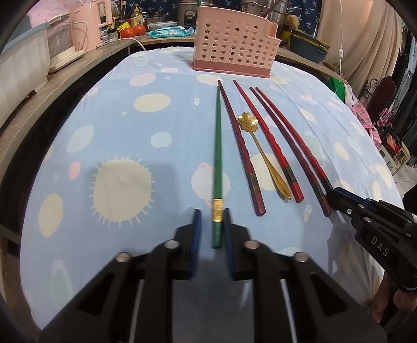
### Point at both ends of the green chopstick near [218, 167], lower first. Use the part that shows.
[216, 248] and [218, 86]

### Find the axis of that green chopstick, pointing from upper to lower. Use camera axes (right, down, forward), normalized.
x=-0.04, y=0.82, z=-0.57

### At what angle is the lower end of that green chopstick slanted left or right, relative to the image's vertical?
1 deg left

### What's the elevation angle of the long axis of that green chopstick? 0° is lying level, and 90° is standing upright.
0 deg

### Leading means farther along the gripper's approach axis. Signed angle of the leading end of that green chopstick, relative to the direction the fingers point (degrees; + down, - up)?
-40

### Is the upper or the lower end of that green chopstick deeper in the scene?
upper

